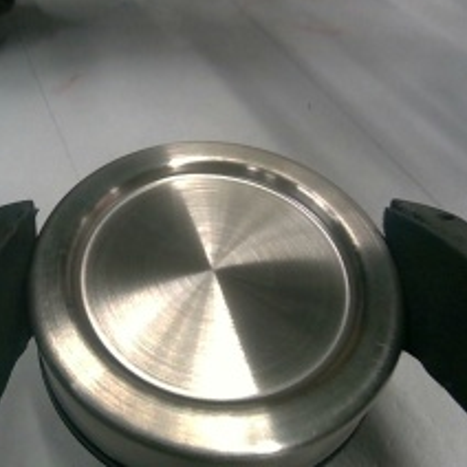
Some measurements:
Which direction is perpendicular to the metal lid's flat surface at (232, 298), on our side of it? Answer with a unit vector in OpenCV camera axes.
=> [0.07, -0.53, -0.84]
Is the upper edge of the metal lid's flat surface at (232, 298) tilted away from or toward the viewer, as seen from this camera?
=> Away from the viewer
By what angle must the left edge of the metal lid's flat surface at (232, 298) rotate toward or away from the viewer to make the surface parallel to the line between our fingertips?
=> Turn it 3 degrees toward the viewer
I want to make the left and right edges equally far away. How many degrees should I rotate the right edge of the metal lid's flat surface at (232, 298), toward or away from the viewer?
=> Turn it 5 degrees toward the viewer
